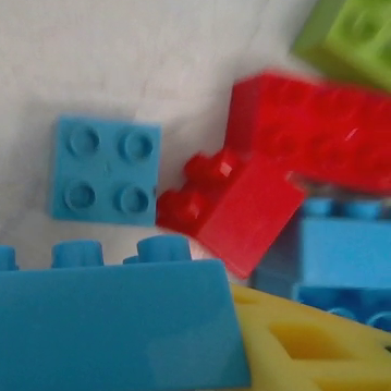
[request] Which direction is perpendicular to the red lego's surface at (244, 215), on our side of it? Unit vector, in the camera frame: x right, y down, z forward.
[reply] (0.40, 0.02, -0.91)
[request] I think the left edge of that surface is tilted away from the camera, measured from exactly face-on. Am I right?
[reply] no
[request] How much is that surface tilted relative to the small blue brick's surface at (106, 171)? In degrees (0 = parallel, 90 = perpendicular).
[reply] 1°
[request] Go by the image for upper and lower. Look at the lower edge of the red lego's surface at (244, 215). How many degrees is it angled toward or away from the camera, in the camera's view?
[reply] away by 4°
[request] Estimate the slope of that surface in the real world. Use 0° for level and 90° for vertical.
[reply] 2°
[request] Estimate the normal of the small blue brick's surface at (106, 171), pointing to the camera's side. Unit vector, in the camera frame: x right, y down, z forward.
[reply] (0.42, 0.02, -0.91)
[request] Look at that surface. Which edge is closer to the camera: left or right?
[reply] left
